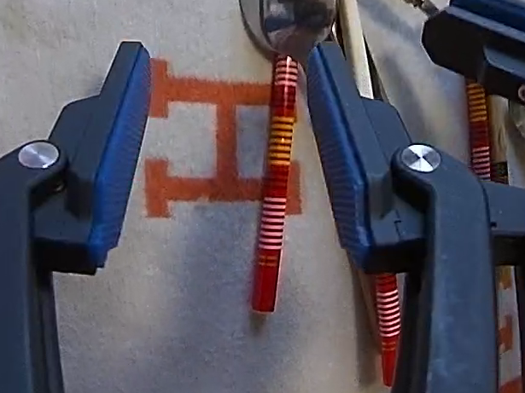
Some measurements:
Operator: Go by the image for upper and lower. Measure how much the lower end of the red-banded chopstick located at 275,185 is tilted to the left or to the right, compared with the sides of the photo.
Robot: 6° left
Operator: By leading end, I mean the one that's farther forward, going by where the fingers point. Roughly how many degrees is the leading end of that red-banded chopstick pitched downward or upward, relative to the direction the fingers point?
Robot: 48° up
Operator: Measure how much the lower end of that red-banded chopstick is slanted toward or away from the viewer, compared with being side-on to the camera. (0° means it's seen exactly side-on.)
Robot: 1° away
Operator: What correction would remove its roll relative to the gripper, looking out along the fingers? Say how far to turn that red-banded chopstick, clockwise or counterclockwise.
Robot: turn it 8° CCW
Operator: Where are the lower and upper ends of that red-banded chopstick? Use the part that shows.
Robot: 261,312 and 287,56
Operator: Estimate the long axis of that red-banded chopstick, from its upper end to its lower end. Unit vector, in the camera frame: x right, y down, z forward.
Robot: (-0.09, 0.99, 0.04)
